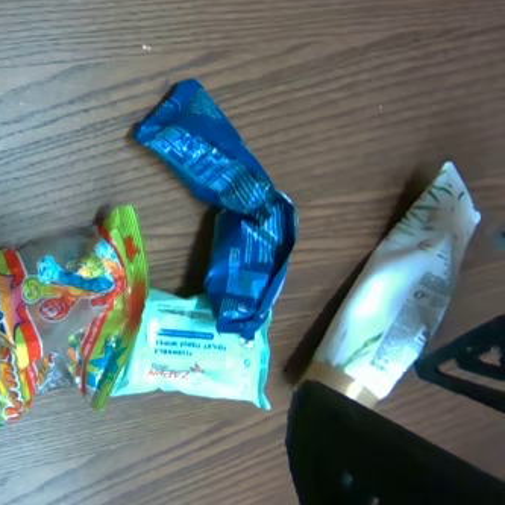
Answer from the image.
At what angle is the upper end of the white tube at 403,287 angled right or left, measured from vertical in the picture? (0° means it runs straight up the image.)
Right by 27 deg.
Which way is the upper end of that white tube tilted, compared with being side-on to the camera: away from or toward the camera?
Away from the camera.
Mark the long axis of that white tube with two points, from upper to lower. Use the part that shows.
464,166 and 347,398
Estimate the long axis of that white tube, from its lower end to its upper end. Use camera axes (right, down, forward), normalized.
[0.44, -0.80, 0.41]
